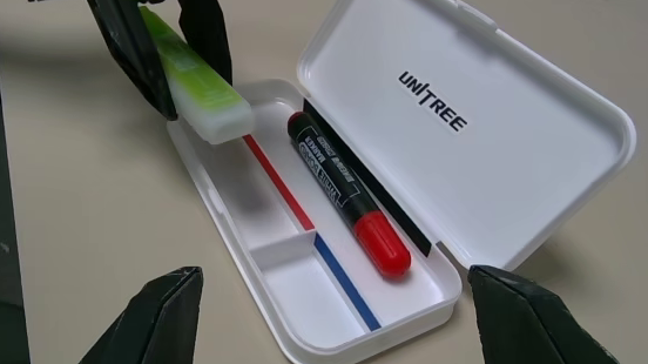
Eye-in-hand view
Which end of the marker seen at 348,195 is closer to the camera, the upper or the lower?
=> Lower.
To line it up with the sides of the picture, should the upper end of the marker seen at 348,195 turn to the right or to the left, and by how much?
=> Turn it right by 35°.
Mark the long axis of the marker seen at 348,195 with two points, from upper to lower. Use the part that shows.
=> 292,115 and 402,274
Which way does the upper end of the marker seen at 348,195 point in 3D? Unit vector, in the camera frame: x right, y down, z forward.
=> x=-0.43, y=-0.63, z=0.65
